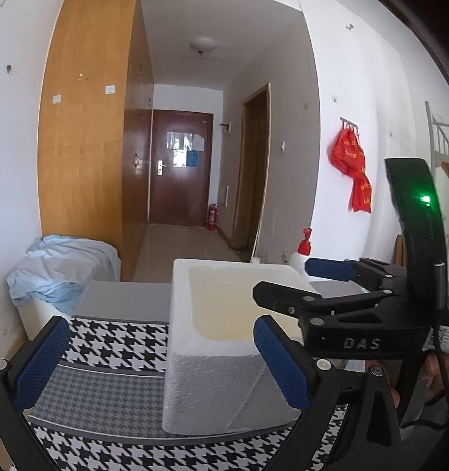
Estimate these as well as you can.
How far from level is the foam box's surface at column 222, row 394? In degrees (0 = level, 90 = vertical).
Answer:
90 degrees
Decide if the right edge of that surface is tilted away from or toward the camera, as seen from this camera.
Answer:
Away
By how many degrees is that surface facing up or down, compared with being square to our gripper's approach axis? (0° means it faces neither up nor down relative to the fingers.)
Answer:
6 degrees down
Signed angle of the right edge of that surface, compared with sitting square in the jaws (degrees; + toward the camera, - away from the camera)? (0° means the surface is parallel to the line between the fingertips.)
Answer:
5
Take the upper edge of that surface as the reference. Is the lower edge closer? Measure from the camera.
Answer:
No
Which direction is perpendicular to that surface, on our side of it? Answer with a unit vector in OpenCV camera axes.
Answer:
x=0.20, y=0.30, z=-0.93
